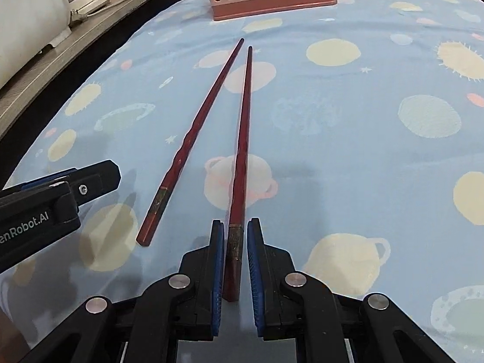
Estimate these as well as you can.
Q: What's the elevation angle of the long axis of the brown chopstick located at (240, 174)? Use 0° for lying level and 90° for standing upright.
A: 1 deg
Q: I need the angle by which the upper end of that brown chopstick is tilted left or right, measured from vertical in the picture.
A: Right by 5 deg
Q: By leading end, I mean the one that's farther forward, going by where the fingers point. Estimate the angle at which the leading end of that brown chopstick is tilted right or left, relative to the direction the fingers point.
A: Right by 6 deg
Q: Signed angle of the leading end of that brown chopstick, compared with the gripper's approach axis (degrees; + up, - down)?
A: 36
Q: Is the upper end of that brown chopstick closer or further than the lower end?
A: Further
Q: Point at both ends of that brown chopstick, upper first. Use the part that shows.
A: (250, 46) and (229, 301)
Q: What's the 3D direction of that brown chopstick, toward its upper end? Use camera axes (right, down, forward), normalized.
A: (0.06, -0.81, 0.58)
